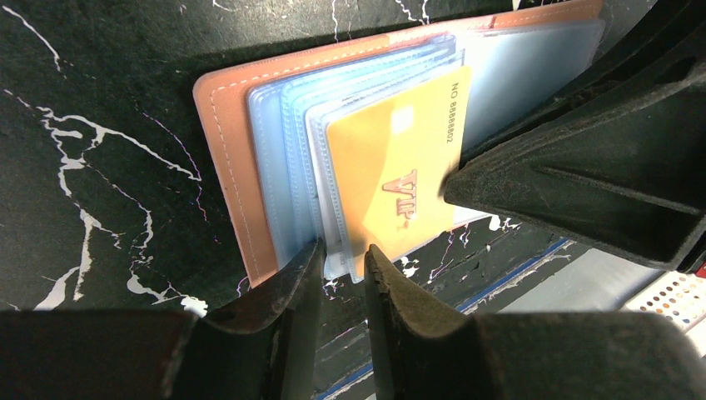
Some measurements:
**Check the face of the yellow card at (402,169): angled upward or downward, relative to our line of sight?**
down

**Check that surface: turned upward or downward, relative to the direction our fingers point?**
up

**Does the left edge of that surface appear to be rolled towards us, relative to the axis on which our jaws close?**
yes

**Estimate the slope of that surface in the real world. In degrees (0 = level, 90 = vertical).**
4 degrees

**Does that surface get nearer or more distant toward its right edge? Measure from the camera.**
more distant

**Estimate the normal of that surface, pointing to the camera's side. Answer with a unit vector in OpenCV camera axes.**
x=0.46, y=0.53, z=-0.72

